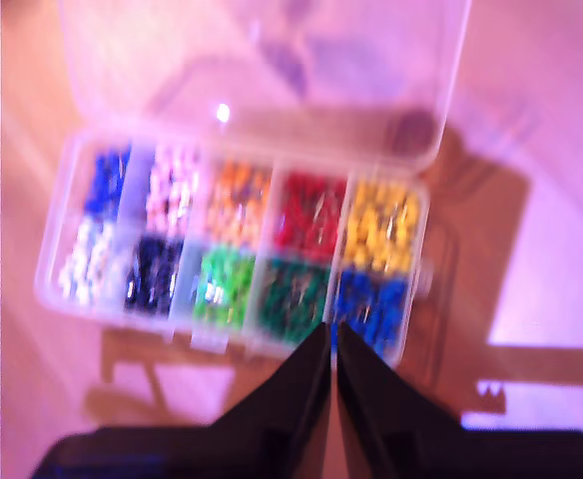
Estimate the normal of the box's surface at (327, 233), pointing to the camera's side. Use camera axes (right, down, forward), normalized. x=-0.18, y=-0.21, z=-0.96
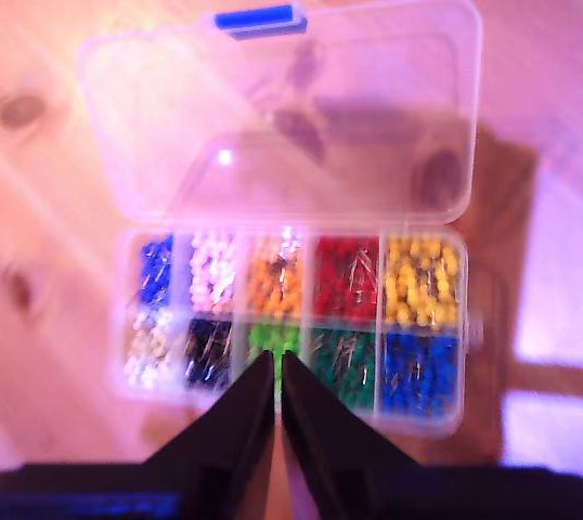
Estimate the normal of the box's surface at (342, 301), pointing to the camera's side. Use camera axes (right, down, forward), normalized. x=-0.25, y=-0.16, z=-0.96
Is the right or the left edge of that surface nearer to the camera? the right edge
